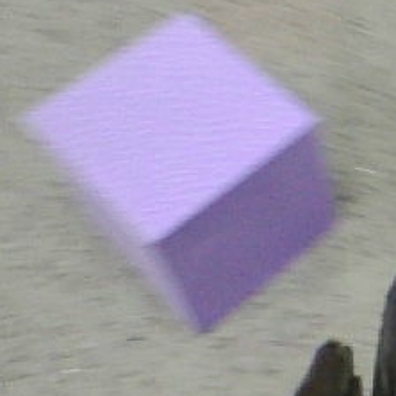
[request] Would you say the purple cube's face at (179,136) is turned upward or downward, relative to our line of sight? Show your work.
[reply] Normal (right, down, forward): x=-0.21, y=-0.53, z=-0.82
Result: upward
